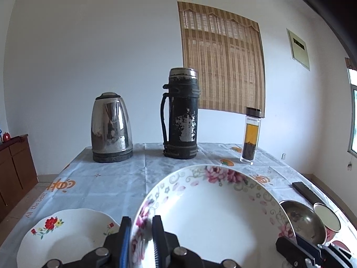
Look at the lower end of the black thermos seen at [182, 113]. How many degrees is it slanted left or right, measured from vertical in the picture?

2 deg left

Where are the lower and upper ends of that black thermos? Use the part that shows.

[179, 159] and [182, 67]

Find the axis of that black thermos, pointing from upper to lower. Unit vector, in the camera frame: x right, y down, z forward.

(-0.06, 0.98, 0.20)

